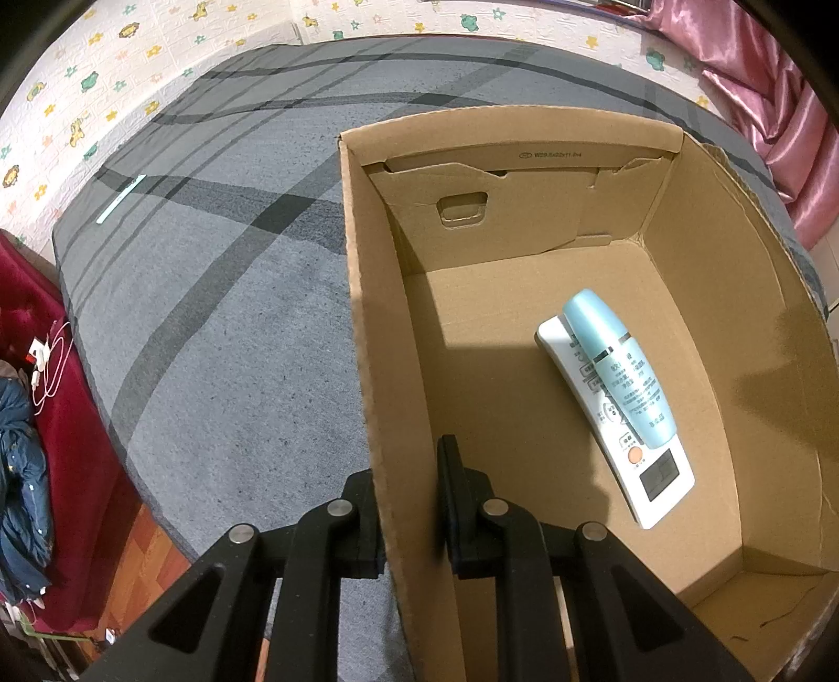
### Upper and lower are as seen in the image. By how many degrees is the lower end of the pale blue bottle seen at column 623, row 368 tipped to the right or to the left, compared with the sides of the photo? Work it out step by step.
Ends: lower column 663, row 444; upper column 574, row 295
Result: 31 degrees to the right

